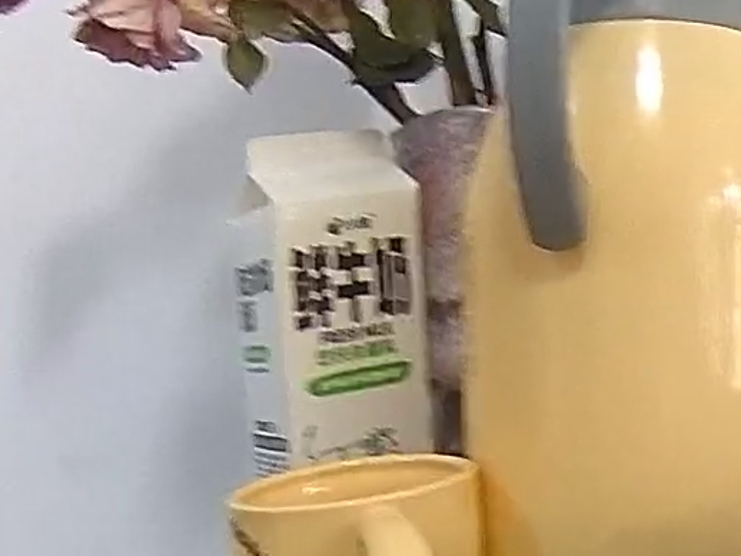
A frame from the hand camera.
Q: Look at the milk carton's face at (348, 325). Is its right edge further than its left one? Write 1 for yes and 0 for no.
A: 1
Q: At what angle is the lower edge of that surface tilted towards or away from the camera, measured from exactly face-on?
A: Towards by 3 deg.
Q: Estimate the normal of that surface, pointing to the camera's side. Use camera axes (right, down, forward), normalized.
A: (0.37, -0.08, -0.92)
